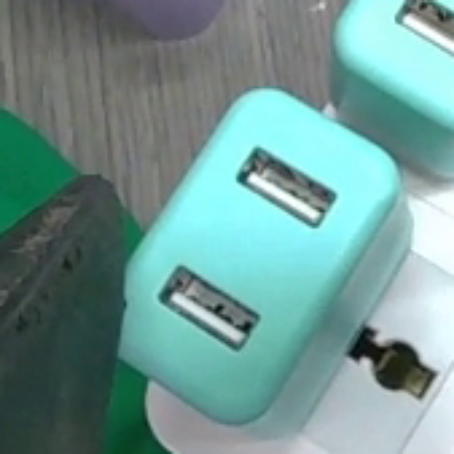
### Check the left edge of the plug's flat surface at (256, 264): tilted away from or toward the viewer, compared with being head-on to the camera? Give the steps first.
Normal (right, down, forward): (-0.19, -0.06, -0.98)
Result: away

